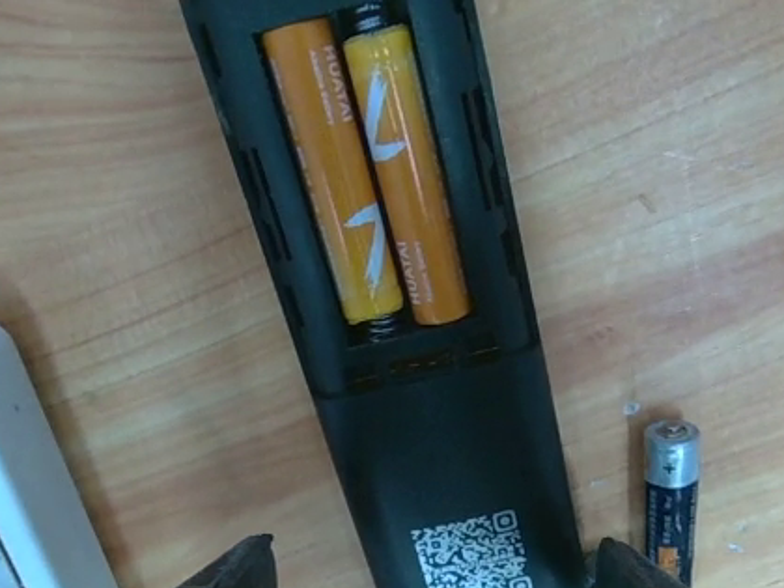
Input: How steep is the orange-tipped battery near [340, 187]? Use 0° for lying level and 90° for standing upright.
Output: 2 degrees
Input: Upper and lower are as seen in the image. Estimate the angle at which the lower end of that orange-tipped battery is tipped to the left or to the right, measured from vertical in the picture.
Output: 15 degrees to the right
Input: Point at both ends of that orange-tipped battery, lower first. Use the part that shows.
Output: [379, 333] and [296, 24]
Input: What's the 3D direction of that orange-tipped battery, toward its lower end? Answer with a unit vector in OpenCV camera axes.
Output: [0.24, 0.94, 0.22]
